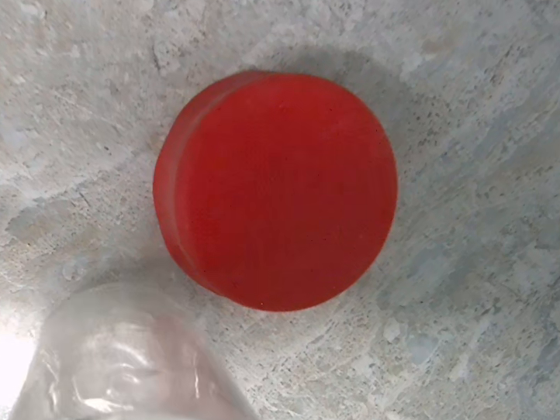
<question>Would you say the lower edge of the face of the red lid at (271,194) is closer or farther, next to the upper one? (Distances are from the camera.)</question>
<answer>Farther.</answer>
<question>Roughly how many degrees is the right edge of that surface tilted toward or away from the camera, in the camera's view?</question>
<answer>Away from the camera by 16 degrees.</answer>
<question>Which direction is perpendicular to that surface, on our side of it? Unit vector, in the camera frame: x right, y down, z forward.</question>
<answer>[0.29, 0.16, -0.94]</answer>
